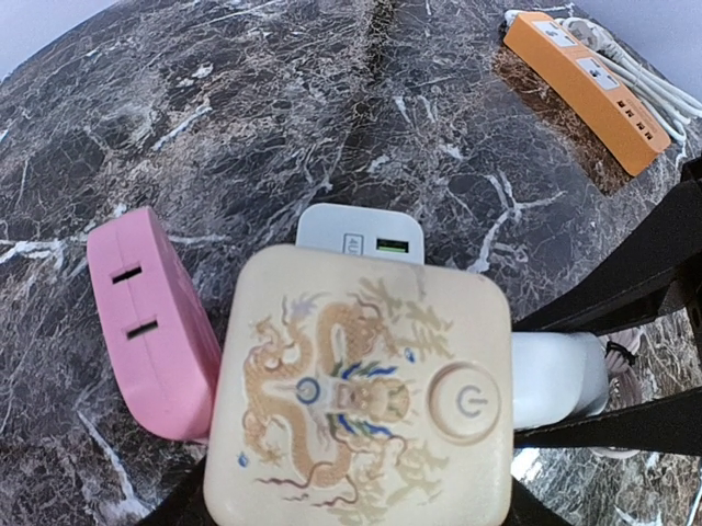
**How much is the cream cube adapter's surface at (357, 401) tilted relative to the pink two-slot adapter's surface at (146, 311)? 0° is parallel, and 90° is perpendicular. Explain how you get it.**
Normal (right, down, forward): [0.08, -0.40, -0.91]
Other normal: [0.23, -0.47, -0.85]
Result: 10°

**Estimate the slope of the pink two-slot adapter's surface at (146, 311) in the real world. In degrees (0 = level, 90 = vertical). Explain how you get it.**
Normal (right, down, forward): [0.23, -0.47, -0.85]
Up: [0.13, -0.38, -0.91]
Result: 9°

